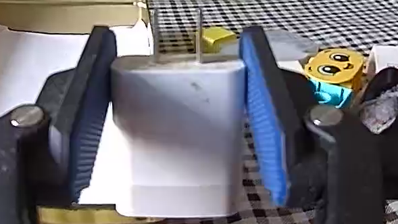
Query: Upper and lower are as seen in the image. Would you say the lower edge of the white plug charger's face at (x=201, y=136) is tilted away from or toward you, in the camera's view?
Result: away
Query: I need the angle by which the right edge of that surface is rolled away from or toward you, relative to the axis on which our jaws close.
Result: 3° away
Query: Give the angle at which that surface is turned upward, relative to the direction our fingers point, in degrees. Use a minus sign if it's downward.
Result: 21
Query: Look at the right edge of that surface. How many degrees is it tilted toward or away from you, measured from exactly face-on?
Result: 8° away
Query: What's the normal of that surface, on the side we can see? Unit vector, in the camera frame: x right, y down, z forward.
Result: (0.12, 0.33, -0.94)
